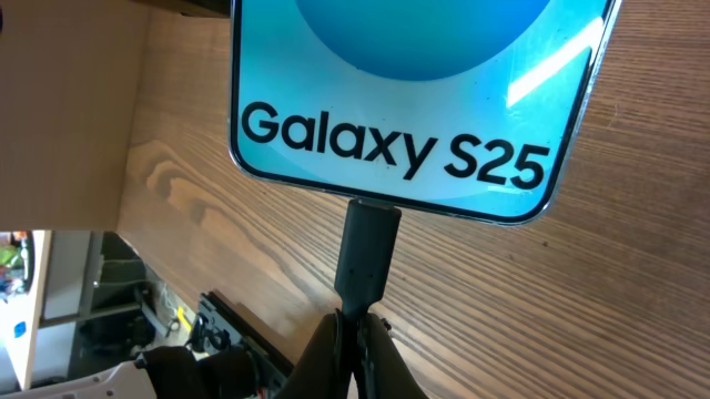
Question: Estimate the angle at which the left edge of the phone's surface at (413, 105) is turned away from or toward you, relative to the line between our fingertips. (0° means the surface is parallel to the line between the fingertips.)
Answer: 11° away from me

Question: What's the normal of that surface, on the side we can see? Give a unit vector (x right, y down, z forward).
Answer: (-0.19, 0.28, -0.94)

